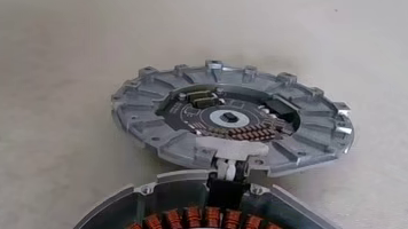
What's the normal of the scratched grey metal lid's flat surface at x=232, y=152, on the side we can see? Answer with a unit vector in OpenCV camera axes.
x=0.11, y=-0.91, z=-0.40
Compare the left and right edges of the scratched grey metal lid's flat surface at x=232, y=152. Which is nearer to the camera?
left
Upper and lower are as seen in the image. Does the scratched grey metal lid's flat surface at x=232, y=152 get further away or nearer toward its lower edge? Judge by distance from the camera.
nearer
